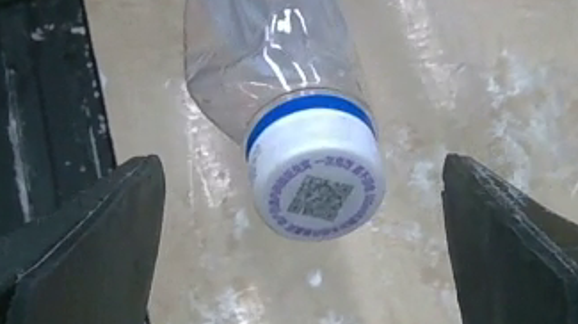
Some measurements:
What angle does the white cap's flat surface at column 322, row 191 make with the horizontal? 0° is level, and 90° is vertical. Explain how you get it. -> Normal (right, down, forward): x=0.13, y=0.66, z=-0.74
Up: x=-0.16, y=-0.20, z=-0.97
Result: 56°
